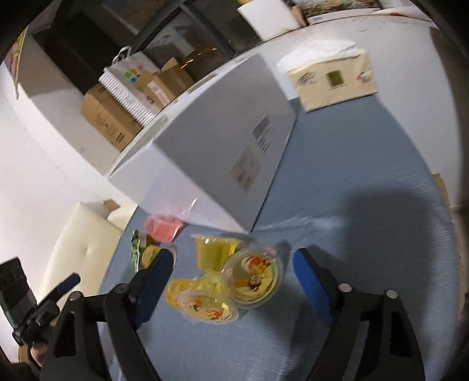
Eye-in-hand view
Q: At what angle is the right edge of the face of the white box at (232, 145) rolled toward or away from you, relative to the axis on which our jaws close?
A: 45° away from me
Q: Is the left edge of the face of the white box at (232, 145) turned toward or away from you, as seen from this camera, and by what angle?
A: 46° toward me
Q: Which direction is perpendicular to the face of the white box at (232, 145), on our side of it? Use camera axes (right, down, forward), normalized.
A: x=0.72, y=-0.01, z=-0.70
